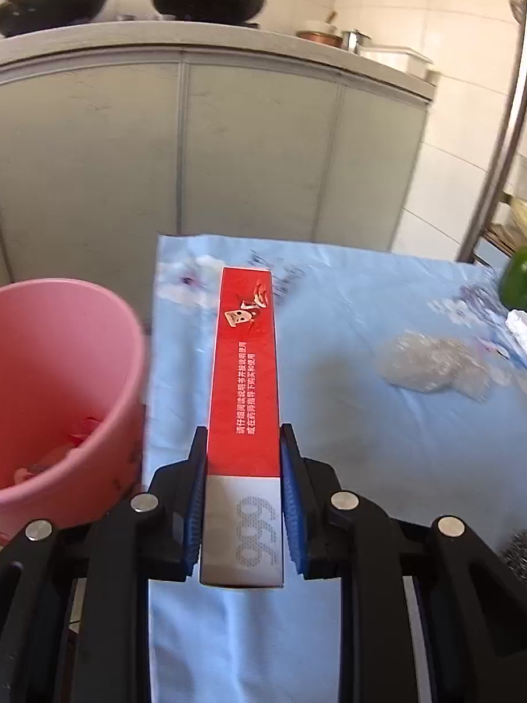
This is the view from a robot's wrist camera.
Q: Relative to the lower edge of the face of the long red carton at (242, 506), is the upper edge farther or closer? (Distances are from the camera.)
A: farther
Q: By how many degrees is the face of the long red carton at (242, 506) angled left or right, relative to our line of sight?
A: 3 deg right
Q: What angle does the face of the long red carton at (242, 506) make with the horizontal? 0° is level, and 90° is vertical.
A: 10 deg
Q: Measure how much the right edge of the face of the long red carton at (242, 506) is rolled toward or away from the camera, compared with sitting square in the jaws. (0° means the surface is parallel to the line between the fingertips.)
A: 3 deg away from the camera
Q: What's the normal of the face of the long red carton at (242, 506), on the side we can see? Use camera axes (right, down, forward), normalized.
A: x=0.10, y=-0.58, z=-0.81
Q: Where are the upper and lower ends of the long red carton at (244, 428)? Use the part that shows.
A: (245, 267) and (243, 587)
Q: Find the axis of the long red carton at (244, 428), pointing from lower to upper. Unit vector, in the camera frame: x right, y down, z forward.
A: x=-0.03, y=-0.79, z=0.61
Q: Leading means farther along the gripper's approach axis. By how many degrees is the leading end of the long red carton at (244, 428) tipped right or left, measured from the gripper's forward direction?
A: 1 deg right
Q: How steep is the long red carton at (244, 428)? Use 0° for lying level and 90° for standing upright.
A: 8 deg
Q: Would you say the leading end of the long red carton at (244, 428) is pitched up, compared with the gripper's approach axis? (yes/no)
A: yes
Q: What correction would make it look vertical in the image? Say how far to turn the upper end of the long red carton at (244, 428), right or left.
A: 0 deg
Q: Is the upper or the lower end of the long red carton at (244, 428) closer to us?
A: the lower end
